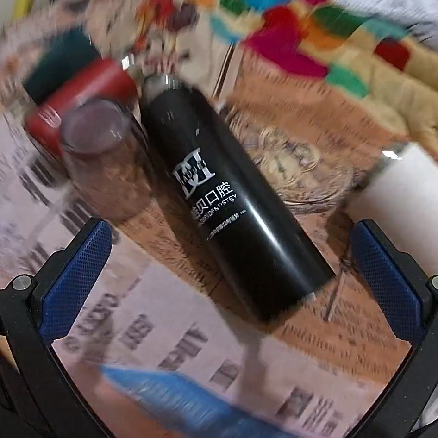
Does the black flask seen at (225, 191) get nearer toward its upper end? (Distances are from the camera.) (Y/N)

N

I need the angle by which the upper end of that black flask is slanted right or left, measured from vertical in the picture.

32° left

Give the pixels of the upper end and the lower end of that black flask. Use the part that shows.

(154, 73) and (299, 304)

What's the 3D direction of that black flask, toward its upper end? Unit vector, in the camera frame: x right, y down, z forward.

x=-0.50, y=-0.83, z=0.24

